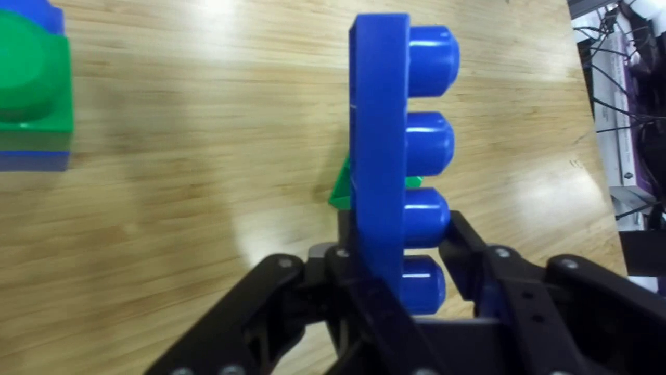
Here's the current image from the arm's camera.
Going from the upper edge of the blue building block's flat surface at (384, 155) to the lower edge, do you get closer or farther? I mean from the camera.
Farther
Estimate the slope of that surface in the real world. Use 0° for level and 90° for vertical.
43 degrees
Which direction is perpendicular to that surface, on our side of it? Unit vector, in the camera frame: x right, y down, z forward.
x=0.02, y=0.26, z=-0.97
